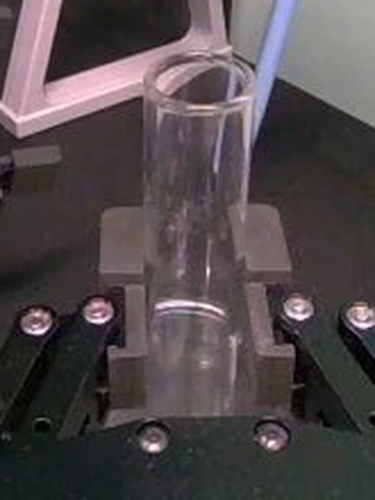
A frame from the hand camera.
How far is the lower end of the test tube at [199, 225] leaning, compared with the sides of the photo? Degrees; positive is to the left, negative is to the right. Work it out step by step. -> Ends: lower [196, 416]; upper [201, 53]
Result: 1
